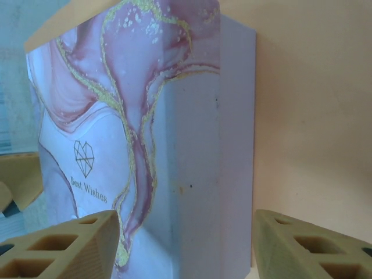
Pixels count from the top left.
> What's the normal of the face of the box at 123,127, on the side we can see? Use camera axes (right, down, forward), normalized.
x=-0.68, y=0.14, z=-0.72
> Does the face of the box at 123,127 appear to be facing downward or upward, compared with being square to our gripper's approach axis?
Up
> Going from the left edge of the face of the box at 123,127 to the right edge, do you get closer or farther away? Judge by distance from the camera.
Closer
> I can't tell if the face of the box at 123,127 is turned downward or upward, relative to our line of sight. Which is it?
Down
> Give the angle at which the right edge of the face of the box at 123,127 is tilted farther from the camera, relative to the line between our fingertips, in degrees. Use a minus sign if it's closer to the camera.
-42
